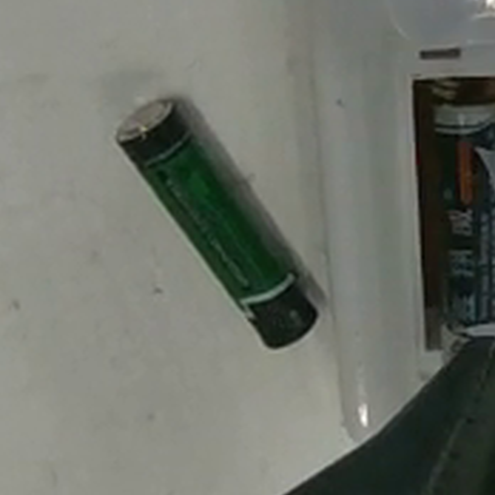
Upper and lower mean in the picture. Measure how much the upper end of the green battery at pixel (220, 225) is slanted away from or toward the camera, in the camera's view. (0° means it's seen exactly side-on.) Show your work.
Ends: upper (137, 109); lower (301, 337)
Axis, lower to upper (right, down, forward): (-0.52, -0.75, -0.42)
Result: 24 degrees toward
